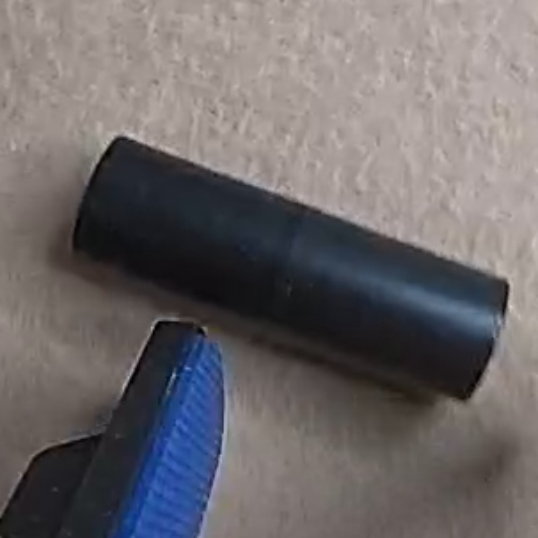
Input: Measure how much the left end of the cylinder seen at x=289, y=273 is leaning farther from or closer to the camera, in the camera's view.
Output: Farther from the camera by 3 degrees
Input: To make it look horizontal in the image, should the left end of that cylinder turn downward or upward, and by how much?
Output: Turn it downward by 24 degrees
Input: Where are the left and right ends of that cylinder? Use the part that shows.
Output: x=88, y=181 and x=492, y=359
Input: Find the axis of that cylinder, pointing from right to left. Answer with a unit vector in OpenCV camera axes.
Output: x=-0.91, y=-0.40, z=0.07
